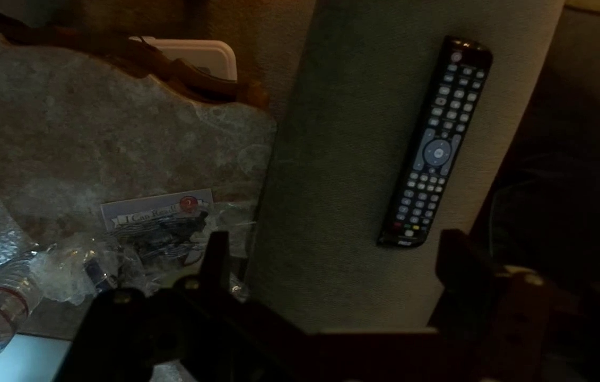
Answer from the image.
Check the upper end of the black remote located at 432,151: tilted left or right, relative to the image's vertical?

Right

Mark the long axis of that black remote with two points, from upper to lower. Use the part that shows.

470,39 and 398,251

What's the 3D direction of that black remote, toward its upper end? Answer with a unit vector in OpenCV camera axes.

(0.24, -0.94, -0.23)

